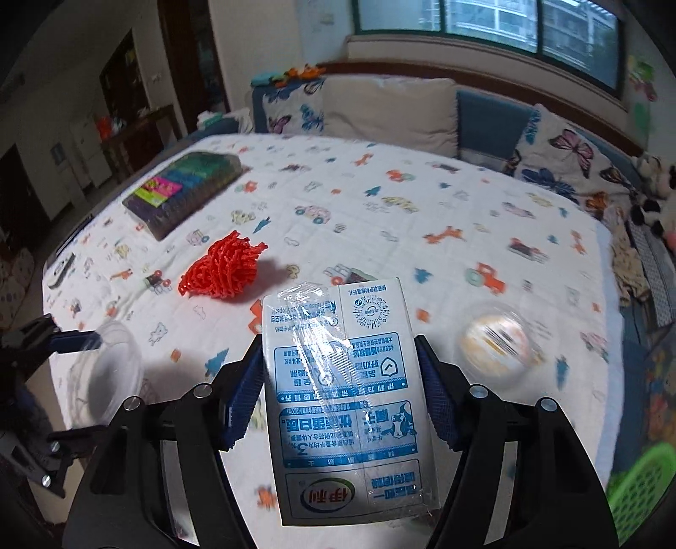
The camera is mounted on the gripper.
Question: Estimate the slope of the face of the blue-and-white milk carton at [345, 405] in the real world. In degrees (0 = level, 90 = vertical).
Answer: 8°.

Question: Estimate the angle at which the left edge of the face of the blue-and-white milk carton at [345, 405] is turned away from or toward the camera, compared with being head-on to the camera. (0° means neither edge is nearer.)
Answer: Away by 3°.

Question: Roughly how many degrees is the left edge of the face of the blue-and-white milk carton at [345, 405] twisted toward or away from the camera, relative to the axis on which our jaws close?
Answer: Away by 4°.

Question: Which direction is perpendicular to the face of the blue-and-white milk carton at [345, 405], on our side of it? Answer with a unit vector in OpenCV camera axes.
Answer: x=-0.07, y=-0.54, z=-0.84

